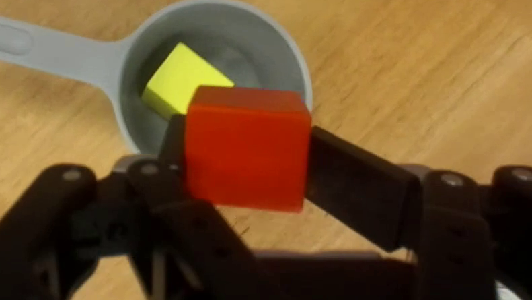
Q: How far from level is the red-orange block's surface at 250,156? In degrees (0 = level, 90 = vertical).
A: 20°
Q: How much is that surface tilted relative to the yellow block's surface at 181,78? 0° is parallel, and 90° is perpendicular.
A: 18°
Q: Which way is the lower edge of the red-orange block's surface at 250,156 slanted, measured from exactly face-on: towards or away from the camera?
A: away
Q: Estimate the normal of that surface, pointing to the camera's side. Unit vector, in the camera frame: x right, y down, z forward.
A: x=0.02, y=0.27, z=-0.96
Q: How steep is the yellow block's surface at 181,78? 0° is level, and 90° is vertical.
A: 5°
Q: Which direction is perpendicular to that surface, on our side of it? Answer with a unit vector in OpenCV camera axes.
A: x=0.16, y=-0.01, z=-0.99
